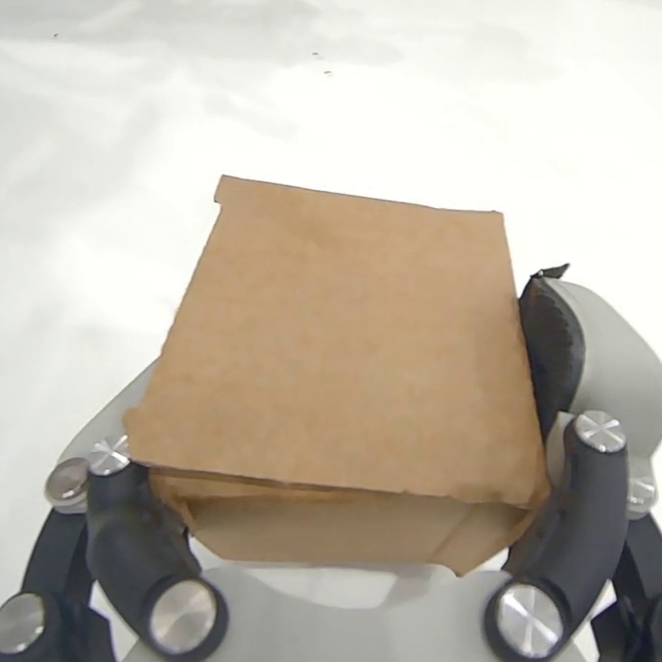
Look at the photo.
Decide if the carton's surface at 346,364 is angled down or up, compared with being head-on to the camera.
up

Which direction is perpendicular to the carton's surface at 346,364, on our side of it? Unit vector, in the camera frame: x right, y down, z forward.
(0.00, -0.56, -0.83)

